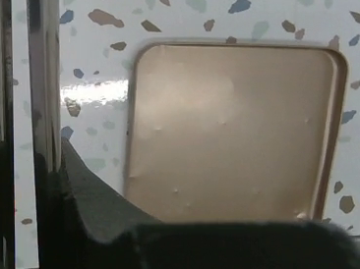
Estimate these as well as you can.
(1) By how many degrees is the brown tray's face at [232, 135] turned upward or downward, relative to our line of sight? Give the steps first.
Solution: Normal (right, down, forward): x=0.31, y=0.33, z=-0.89
Result: 21 degrees down
